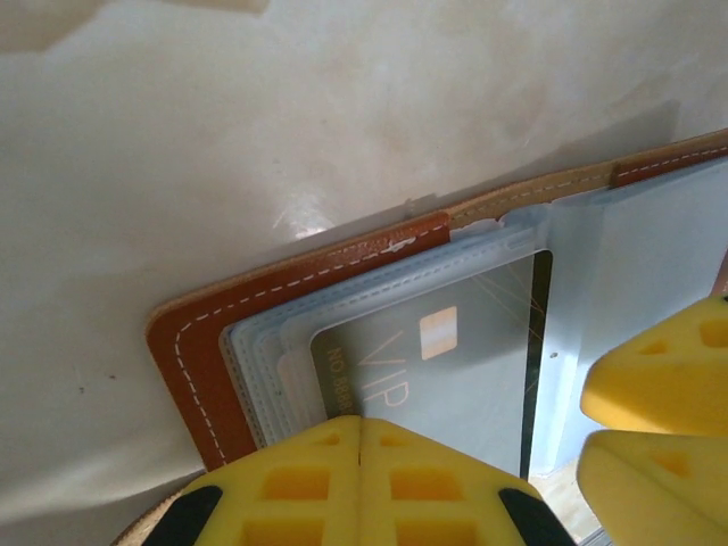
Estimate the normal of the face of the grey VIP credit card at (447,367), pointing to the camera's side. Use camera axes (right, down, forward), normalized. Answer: [0.41, 0.40, -0.82]
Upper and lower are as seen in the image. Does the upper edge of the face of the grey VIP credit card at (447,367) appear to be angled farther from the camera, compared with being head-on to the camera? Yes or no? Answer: no
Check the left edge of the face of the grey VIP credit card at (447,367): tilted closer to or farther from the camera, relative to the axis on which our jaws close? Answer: closer
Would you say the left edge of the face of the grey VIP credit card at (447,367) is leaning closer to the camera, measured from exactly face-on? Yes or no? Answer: yes
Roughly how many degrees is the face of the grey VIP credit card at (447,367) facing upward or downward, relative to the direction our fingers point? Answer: 0 deg
